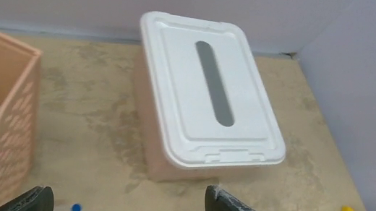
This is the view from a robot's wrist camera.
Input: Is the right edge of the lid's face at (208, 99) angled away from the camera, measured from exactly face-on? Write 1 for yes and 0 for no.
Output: 1
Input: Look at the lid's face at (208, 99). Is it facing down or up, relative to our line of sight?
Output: up
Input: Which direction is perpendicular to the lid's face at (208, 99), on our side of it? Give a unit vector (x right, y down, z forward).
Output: [0.43, -0.51, -0.75]
